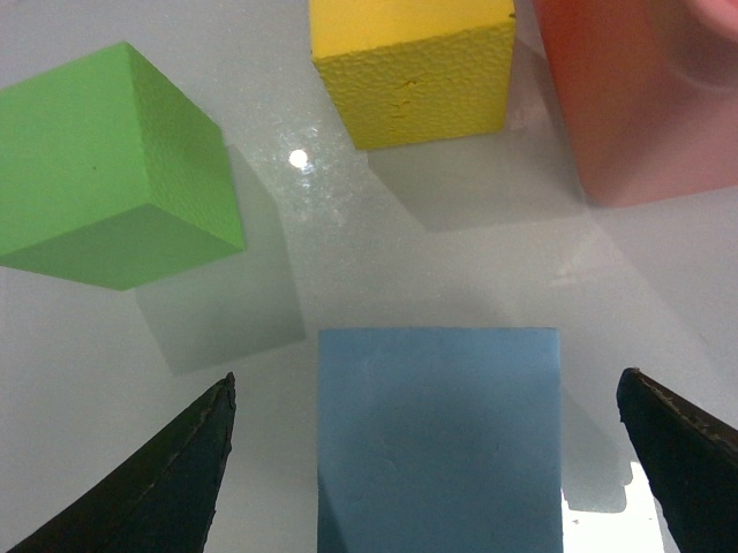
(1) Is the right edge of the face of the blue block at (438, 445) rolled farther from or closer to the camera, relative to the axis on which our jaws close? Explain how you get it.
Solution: Normal (right, down, forward): x=-0.15, y=-0.18, z=-0.97
Line between the fingertips: x=1.00, y=0.02, z=0.00
Result: closer
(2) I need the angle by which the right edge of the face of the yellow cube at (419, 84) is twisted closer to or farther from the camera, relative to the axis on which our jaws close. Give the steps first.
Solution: Normal (right, down, forward): x=0.04, y=0.98, z=-0.21
Line between the fingertips: x=1.00, y=0.02, z=0.00
Result: 3 degrees farther
